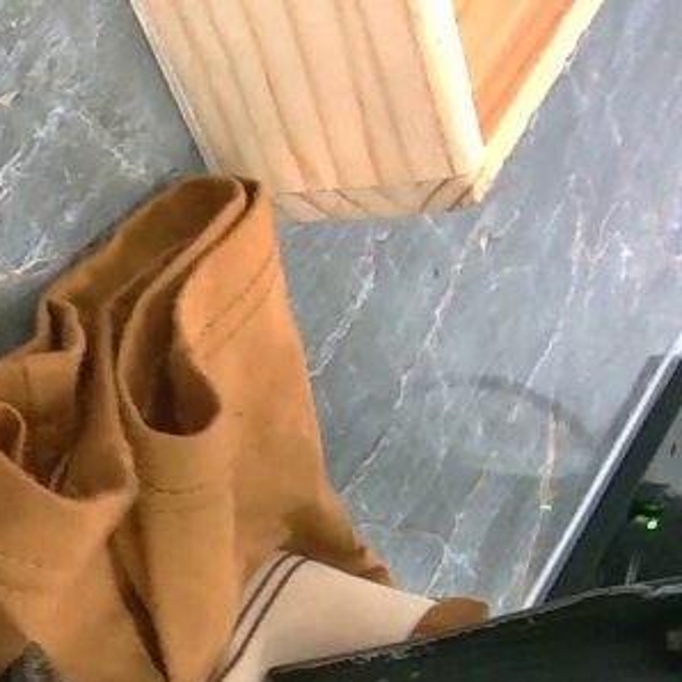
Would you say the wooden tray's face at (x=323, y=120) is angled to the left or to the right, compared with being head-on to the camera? left
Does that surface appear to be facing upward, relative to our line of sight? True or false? false
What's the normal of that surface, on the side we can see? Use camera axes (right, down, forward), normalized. x=-0.40, y=0.69, z=-0.60
